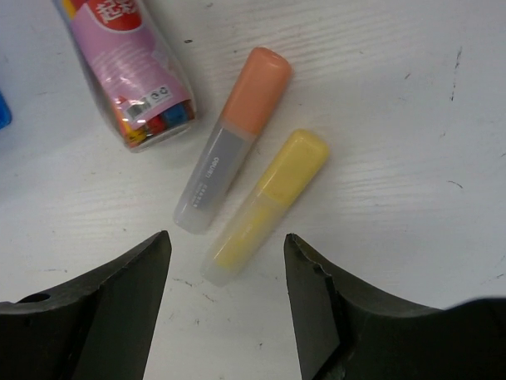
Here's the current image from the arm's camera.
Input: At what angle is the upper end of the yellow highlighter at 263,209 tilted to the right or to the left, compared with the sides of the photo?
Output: right by 37 deg
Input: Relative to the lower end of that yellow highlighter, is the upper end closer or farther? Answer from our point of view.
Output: closer
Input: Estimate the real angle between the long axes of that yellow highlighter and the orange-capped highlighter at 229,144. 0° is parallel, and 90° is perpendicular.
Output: 3 deg
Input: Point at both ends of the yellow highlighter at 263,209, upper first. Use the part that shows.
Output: 318,136 and 210,281
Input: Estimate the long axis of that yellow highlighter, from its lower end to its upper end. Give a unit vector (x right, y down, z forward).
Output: x=0.51, y=-0.74, z=-0.43
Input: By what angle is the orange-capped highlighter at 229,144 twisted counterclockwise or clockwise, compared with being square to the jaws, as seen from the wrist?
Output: CW by 29 deg
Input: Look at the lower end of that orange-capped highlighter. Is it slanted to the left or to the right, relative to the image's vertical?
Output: left
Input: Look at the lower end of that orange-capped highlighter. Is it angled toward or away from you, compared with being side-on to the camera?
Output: away
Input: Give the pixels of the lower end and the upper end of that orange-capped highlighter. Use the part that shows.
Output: 183,228 and 277,54
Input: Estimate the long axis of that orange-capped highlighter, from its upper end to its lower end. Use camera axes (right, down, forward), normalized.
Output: x=-0.48, y=0.77, z=0.41
